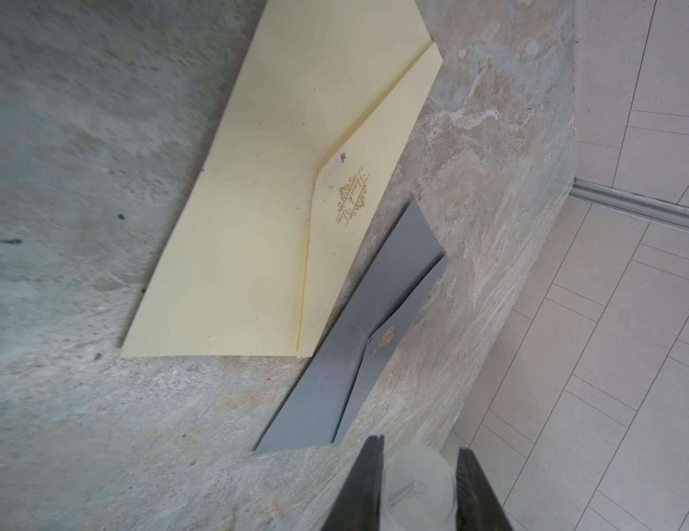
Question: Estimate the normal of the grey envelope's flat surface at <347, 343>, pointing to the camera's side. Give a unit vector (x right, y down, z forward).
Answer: x=0.62, y=0.38, z=-0.69

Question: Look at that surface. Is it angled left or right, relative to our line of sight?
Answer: right

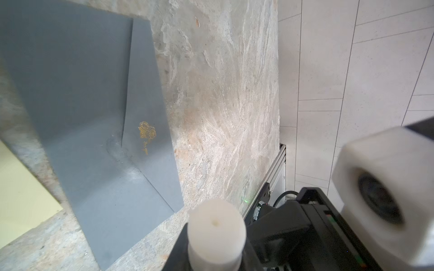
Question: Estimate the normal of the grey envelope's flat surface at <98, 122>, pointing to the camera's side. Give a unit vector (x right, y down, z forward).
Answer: x=0.78, y=0.10, z=-0.61

